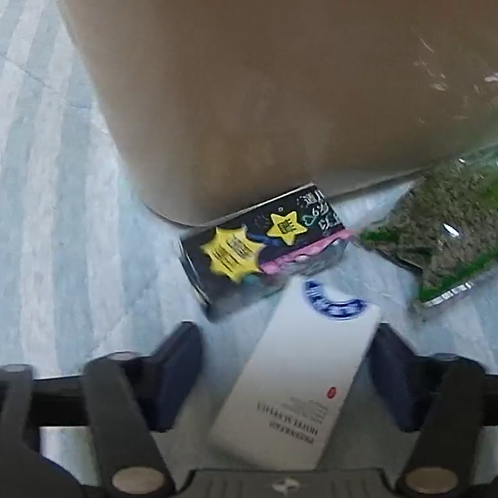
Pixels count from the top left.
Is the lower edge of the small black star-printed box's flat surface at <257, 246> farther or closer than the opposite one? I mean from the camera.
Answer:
closer
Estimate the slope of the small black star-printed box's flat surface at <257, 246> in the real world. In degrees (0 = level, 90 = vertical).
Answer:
6 deg
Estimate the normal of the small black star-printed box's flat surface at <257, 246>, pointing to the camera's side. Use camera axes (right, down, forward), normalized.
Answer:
x=0.05, y=-0.36, z=-0.93
